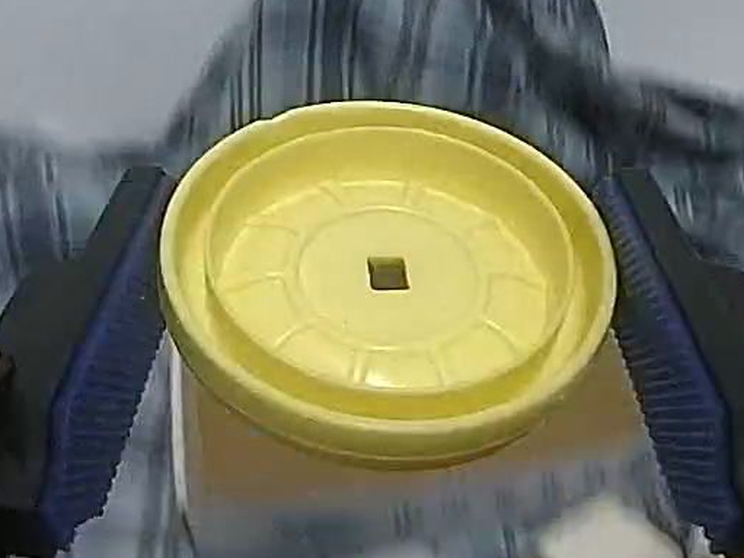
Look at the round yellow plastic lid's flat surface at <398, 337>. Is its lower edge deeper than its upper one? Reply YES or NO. NO
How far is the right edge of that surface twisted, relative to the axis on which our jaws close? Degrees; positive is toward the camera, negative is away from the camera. -4
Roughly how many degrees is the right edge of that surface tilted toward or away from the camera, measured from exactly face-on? Away by 6 degrees.
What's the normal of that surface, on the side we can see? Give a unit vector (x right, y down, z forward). (0.07, -0.62, -0.78)
